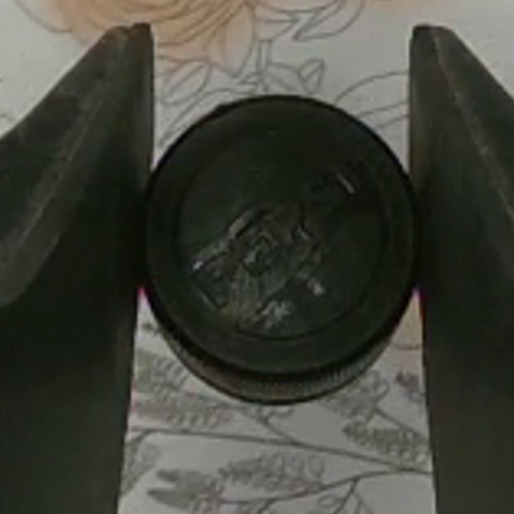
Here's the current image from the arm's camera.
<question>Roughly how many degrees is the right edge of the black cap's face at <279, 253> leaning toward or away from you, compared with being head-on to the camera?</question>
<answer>toward by 2°</answer>
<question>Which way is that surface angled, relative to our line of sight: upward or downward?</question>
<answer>up</answer>
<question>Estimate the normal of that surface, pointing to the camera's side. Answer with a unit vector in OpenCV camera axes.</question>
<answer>(-0.05, -0.19, -0.98)</answer>
